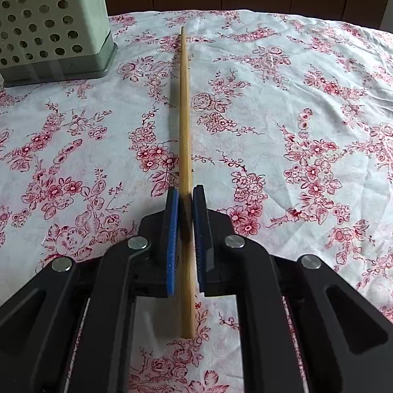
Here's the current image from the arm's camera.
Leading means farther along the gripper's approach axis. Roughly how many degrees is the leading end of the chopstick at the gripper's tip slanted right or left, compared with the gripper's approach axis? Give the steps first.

Ends: upper column 183, row 26; lower column 188, row 338
Axis, lower to upper (right, down, forward): x=-0.04, y=-0.91, z=0.41
Fingers: x=-0.04, y=-0.49, z=0.87
Result: left by 1 deg

